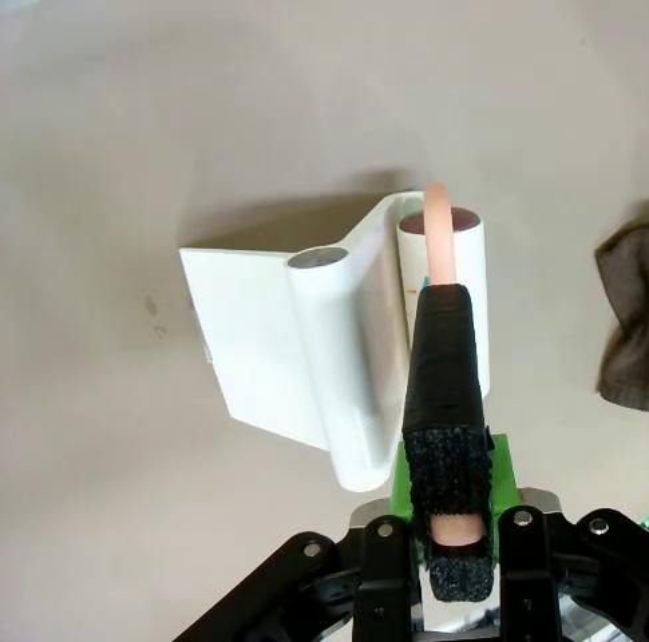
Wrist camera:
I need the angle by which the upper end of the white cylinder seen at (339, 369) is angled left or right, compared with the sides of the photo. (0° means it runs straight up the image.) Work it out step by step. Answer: Ends: upper (316, 248); lower (367, 490)
Result: 12 degrees left
